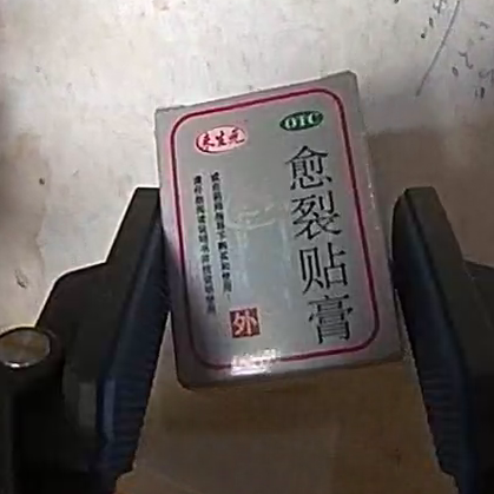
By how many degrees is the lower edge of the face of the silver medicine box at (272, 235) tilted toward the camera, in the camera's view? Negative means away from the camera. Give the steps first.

Normal (right, down, forward): (-0.29, -0.10, -0.95)
Result: 7

